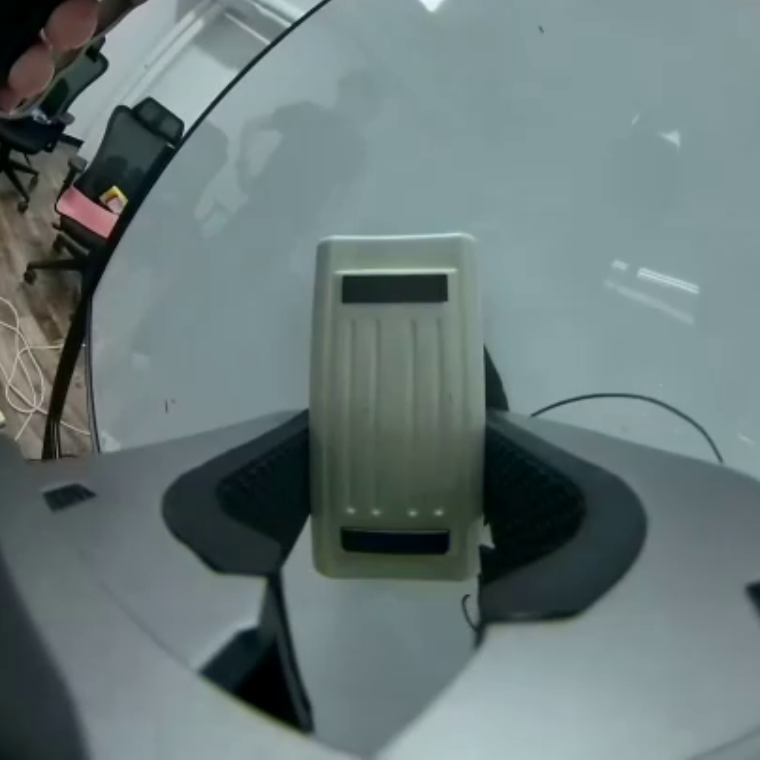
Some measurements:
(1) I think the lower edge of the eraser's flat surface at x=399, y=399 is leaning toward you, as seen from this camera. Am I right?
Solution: No.
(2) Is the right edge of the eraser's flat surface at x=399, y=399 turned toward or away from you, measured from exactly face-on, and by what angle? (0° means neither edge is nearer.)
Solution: 3° toward.
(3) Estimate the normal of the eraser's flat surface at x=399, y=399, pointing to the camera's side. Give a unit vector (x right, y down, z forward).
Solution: (-0.12, 0.13, -0.98)
